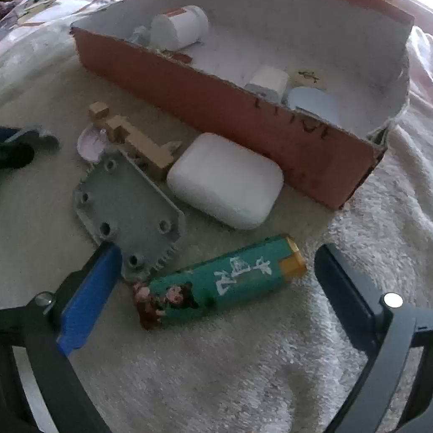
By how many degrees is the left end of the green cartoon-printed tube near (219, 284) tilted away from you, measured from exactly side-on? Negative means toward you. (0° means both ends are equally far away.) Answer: -7
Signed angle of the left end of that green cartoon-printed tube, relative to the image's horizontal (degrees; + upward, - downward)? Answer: -20
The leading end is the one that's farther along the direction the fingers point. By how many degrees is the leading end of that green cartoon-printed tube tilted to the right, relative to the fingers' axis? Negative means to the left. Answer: 72
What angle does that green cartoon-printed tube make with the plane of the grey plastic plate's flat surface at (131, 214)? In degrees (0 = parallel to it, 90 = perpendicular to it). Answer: 3 degrees
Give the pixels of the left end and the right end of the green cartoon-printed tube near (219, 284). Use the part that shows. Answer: (136, 309) and (299, 250)
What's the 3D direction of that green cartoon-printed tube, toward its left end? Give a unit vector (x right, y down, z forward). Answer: x=-0.93, y=0.31, z=-0.19
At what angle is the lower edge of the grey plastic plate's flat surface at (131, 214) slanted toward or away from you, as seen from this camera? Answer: 24 degrees toward
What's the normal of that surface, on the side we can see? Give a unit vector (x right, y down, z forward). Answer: x=0.00, y=-0.38, z=-0.92
